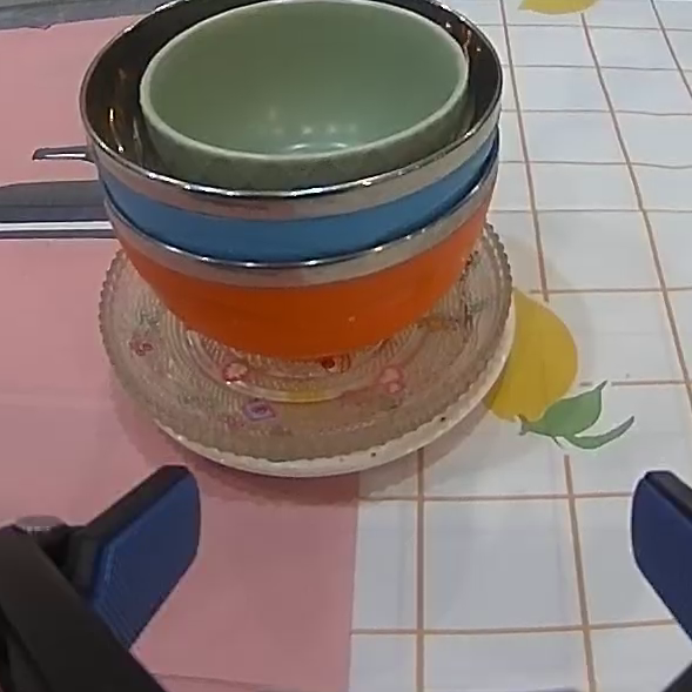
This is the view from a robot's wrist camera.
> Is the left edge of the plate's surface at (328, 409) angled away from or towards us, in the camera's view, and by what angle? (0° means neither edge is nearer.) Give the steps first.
Normal (right, down, forward): x=-0.03, y=-0.51, z=-0.86
Result: Away from us by 3°
